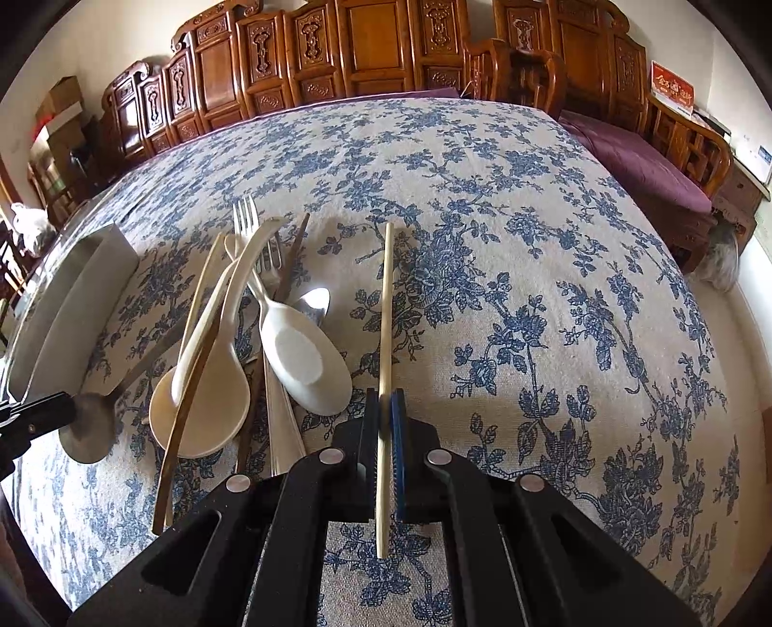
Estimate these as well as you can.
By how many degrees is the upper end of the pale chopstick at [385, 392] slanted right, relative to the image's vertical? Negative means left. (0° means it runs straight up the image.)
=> 1
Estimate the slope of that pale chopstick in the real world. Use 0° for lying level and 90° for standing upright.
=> 2 degrees.
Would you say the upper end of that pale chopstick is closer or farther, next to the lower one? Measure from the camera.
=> Farther.
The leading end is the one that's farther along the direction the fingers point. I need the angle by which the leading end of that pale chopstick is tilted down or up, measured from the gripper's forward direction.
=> 40 degrees up.
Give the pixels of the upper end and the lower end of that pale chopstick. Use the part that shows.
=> [387, 223] and [382, 558]
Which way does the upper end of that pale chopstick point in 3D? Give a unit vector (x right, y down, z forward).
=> (0.01, -0.79, 0.61)
